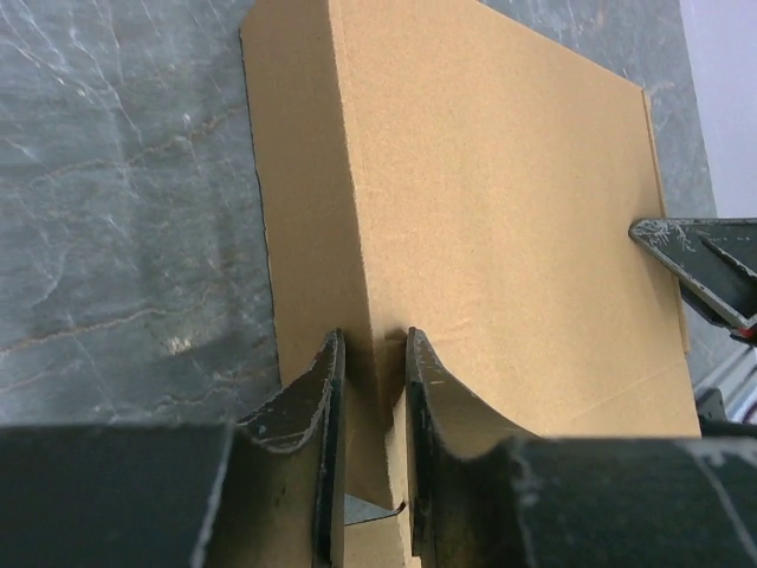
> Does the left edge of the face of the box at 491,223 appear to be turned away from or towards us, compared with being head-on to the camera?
towards us
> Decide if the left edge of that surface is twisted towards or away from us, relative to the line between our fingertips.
towards us
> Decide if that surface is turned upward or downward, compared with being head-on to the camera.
upward
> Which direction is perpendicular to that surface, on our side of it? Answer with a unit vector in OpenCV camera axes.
[0.61, -0.14, -0.78]
